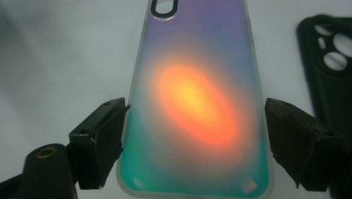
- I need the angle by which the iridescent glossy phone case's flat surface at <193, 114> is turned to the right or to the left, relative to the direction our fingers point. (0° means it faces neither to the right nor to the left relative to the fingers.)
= 5° left
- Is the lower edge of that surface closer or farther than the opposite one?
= closer
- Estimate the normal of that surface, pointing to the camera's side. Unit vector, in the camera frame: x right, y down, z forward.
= (-0.06, -0.35, -0.93)
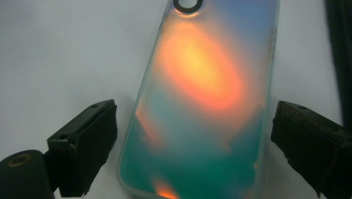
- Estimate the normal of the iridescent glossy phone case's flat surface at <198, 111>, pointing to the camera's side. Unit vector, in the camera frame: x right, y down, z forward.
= (-0.02, -0.25, -0.97)
